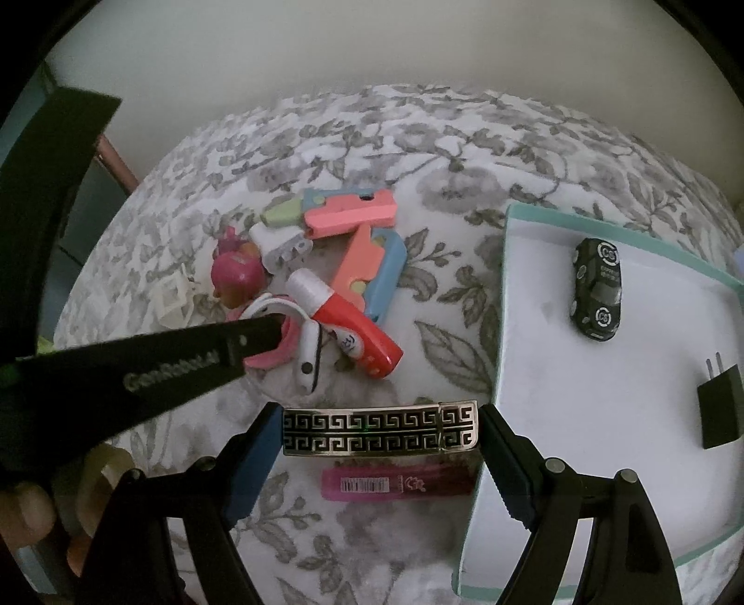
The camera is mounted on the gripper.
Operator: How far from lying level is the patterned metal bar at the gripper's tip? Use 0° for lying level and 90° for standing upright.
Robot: 8°.
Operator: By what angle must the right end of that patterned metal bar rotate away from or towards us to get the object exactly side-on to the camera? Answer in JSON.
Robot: {"turn": "away", "degrees": 3}
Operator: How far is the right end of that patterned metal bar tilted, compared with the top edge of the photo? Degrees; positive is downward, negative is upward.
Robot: -2
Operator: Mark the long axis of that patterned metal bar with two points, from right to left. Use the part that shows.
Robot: 478,425 and 283,432
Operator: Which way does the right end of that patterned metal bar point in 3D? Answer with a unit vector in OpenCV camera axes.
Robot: [1.00, -0.06, -0.06]
